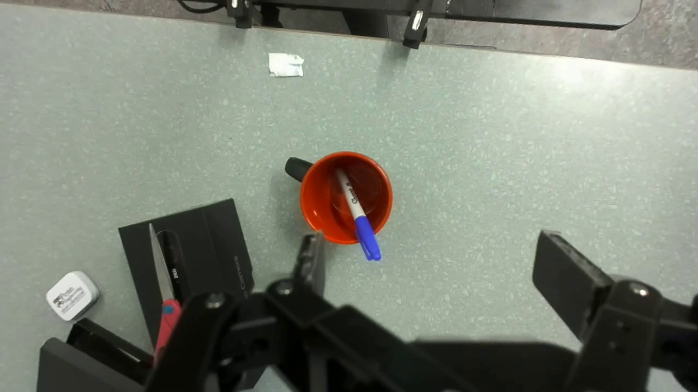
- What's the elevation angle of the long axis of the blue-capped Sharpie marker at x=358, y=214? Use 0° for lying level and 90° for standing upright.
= 49°
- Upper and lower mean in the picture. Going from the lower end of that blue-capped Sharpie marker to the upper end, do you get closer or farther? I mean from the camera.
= farther
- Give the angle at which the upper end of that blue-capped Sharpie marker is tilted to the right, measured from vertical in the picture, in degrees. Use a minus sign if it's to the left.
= -21
